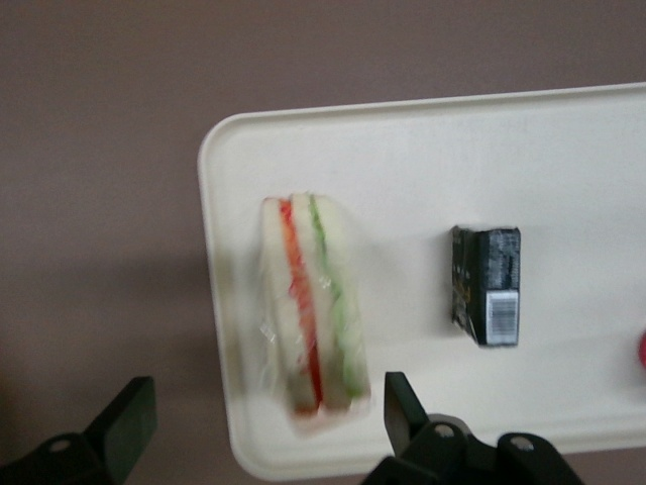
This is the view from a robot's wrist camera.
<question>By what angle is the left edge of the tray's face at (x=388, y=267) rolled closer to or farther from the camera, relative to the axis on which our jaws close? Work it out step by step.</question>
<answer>Normal (right, down, forward): (0.01, 0.09, -1.00)
Line between the fingertips: (1.00, -0.01, 0.00)
Result: closer by 1°</answer>
